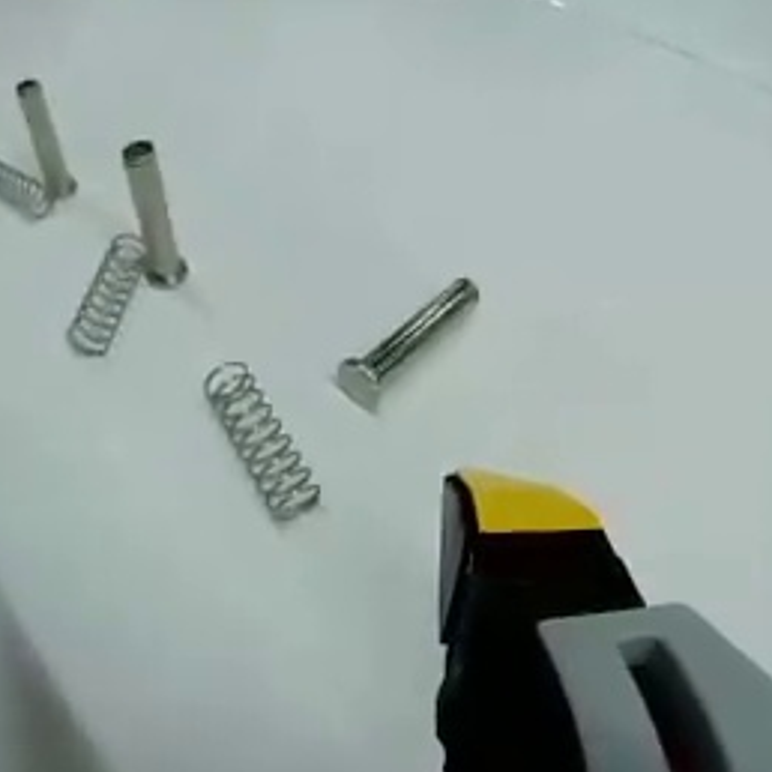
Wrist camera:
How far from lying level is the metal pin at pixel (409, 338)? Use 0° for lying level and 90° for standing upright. 1°
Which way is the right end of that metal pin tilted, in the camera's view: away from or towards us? away
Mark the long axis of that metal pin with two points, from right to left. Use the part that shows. (471, 282) and (344, 393)
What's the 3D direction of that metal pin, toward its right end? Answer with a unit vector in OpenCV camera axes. x=0.66, y=-0.56, z=0.50
